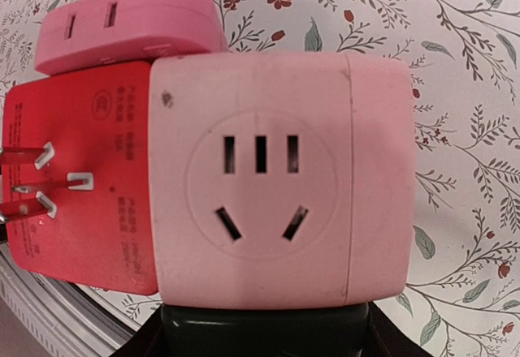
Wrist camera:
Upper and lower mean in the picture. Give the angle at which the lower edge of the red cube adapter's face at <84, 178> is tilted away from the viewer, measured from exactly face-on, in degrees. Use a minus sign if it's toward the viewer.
4
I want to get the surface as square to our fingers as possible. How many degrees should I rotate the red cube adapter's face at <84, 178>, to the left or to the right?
0 deg
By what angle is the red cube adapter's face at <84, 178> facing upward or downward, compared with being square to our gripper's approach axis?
up by 25 deg
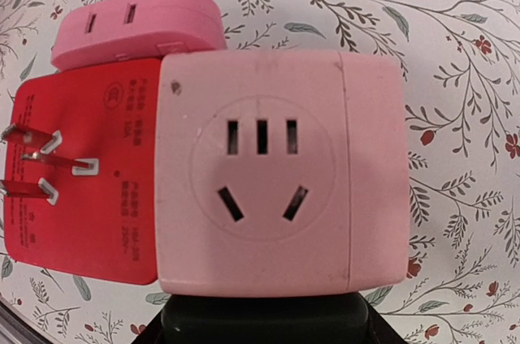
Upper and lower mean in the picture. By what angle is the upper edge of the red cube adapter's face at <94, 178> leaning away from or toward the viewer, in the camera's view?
away by 6 deg
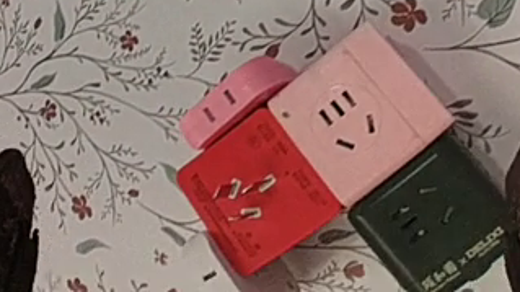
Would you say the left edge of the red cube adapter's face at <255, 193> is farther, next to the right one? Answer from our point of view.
yes
